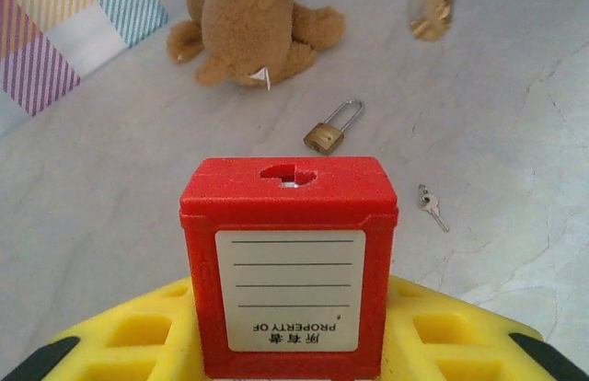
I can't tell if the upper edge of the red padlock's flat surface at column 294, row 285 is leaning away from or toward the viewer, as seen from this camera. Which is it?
toward
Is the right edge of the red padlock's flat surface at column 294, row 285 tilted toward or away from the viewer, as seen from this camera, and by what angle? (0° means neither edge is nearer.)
0 degrees
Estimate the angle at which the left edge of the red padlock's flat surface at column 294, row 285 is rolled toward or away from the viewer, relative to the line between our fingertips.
1 degree away
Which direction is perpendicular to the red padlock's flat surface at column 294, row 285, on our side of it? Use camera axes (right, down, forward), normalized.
(0.00, 0.39, -0.92)
